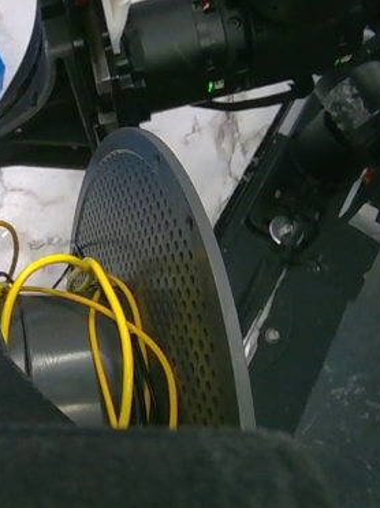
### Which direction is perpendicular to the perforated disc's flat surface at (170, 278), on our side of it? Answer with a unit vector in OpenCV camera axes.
(-0.88, -0.03, -0.47)

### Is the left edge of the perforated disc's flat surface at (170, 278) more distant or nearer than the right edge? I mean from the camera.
more distant

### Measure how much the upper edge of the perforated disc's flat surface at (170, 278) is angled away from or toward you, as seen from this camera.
2° away from me

